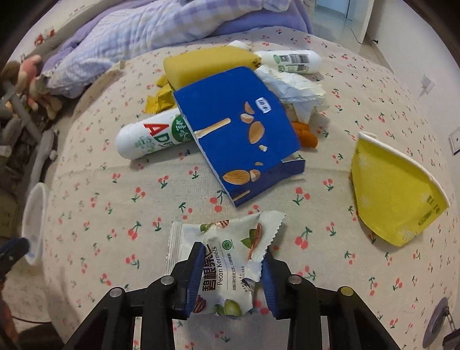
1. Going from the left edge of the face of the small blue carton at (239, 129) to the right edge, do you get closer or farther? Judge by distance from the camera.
farther
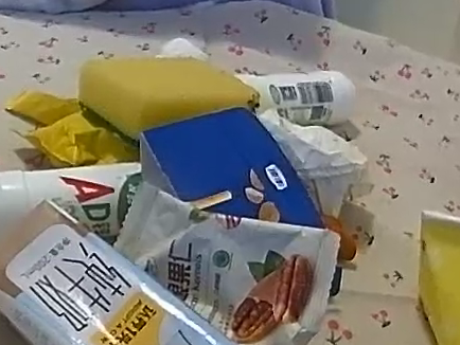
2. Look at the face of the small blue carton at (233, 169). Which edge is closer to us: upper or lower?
lower
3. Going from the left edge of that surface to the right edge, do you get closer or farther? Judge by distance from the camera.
farther
